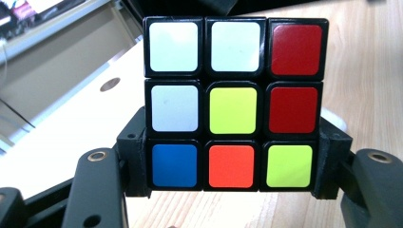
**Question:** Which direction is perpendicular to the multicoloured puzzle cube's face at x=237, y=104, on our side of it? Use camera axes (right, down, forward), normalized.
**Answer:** (-0.05, 0.16, -0.99)

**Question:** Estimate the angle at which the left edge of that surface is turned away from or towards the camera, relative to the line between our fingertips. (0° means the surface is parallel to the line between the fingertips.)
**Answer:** away from the camera by 3 degrees

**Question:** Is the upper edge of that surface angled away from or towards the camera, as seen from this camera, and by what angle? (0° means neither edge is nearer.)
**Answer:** towards the camera by 7 degrees

